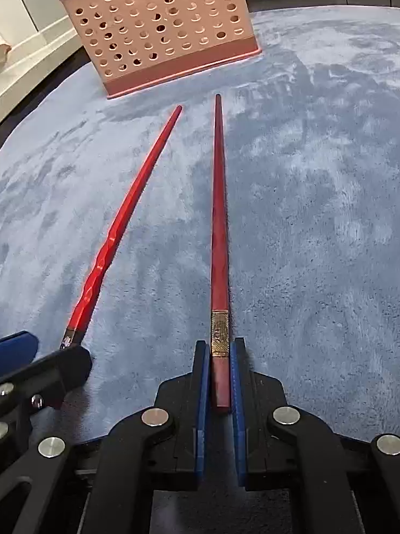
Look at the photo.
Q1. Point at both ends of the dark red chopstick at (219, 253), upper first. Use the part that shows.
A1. (218, 94) and (220, 411)

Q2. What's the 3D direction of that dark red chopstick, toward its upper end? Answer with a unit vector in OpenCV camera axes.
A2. [0.03, -0.78, 0.62]

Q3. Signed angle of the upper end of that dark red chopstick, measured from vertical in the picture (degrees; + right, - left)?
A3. 0

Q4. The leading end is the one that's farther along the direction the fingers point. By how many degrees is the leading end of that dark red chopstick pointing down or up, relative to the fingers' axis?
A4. Up by 37 degrees.

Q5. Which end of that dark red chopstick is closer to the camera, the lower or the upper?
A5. Lower.

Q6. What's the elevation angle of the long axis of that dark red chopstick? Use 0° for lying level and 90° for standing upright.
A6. 3 degrees.

